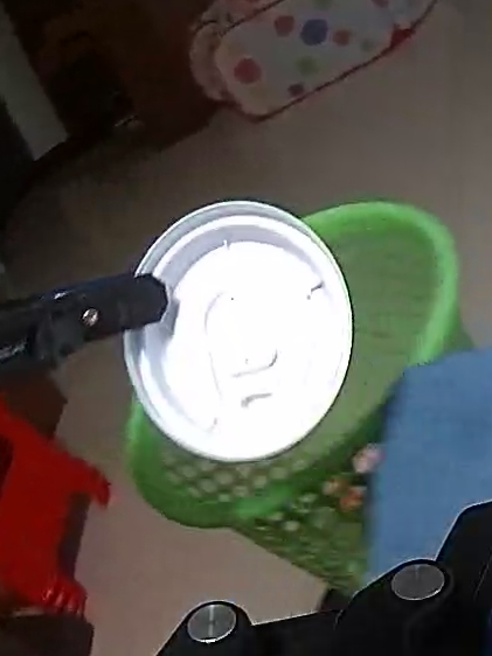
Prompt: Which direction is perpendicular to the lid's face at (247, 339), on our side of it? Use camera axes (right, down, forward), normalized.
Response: (-0.37, -0.19, -0.91)

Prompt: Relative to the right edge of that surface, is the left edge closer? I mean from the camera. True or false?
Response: False

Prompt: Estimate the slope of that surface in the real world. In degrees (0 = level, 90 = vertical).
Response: 40°

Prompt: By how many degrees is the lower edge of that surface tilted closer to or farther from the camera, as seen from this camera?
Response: 11° closer

